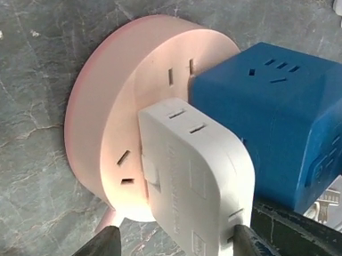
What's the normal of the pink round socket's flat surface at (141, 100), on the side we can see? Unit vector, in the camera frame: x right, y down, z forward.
(0.68, 0.34, -0.65)
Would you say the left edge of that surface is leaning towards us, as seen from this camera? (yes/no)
yes
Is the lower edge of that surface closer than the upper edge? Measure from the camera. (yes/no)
no
